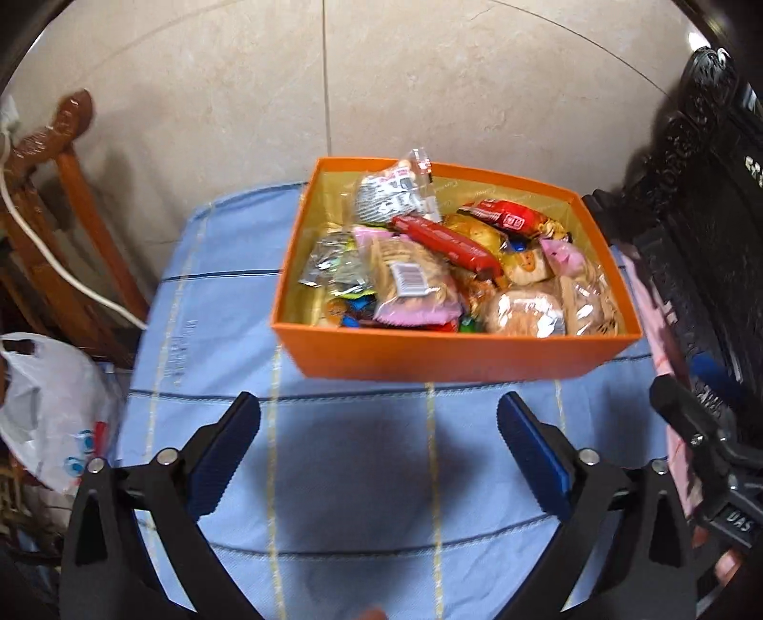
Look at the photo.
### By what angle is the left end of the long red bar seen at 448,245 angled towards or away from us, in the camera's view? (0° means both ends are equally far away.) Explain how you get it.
Ends: left 393,216; right 502,276
Axis, right to left (right, down, forward): x=-0.59, y=-0.53, z=0.61
Result: 36° away from us

